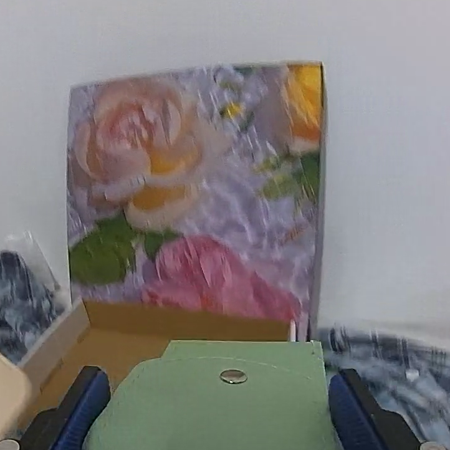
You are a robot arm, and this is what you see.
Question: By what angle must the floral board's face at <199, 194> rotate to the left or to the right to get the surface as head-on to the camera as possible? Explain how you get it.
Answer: Normal (right, down, forward): (-0.31, 0.09, -0.95)
Result: Turn it to the right by 22°.

